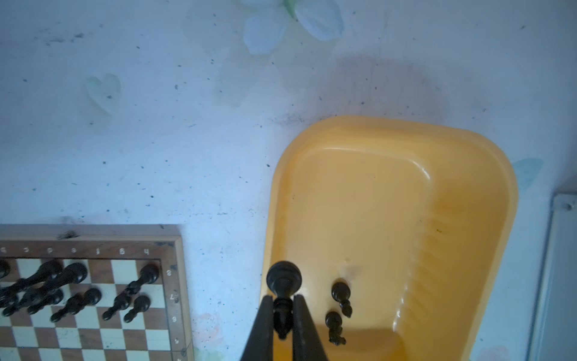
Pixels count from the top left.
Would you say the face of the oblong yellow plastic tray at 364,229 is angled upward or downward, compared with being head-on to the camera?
down
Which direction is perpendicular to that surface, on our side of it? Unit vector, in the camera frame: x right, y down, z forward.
x=-0.01, y=0.15, z=-0.99
